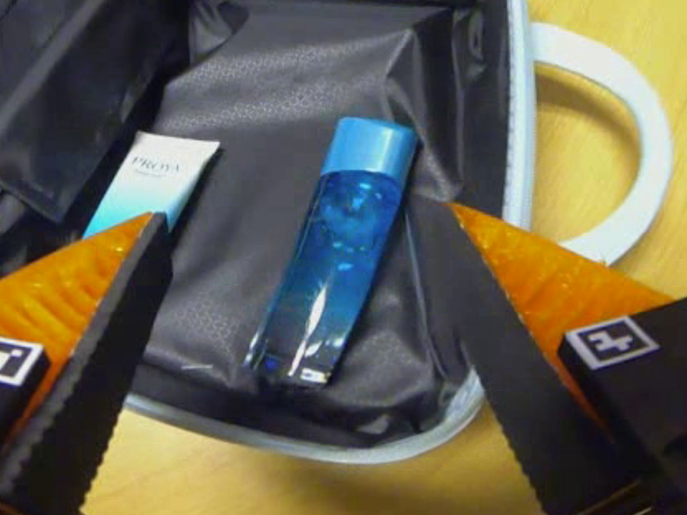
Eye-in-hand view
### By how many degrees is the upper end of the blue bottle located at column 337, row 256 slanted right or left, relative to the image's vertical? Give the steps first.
Ends: upper column 381, row 120; lower column 285, row 386
Result: Right by 20 deg

